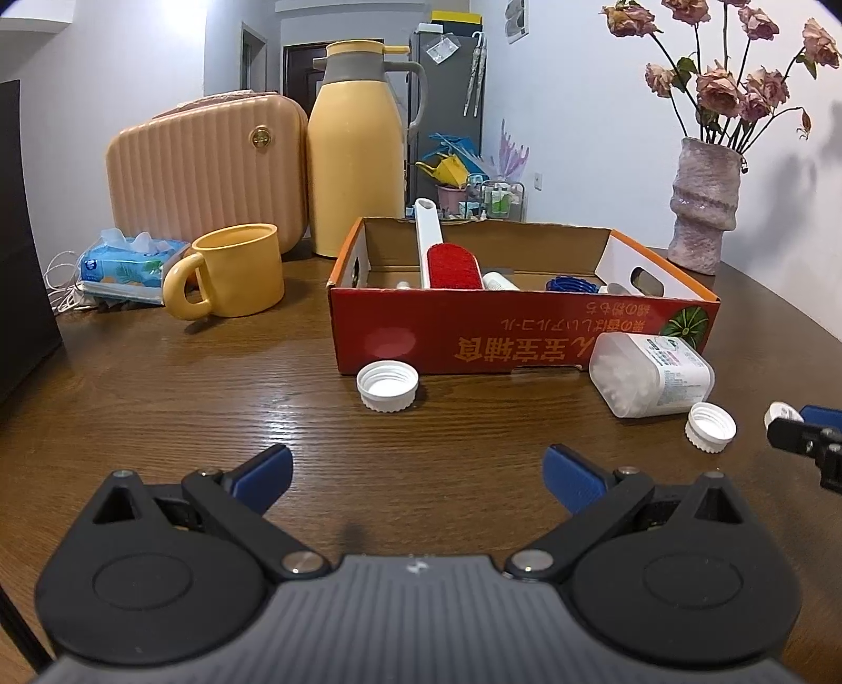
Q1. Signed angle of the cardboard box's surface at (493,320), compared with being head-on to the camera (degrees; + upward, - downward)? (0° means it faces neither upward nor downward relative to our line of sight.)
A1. -30

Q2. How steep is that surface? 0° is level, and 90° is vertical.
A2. 88 deg

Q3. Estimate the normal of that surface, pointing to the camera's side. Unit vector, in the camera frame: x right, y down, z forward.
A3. [0.04, 0.54, -0.84]

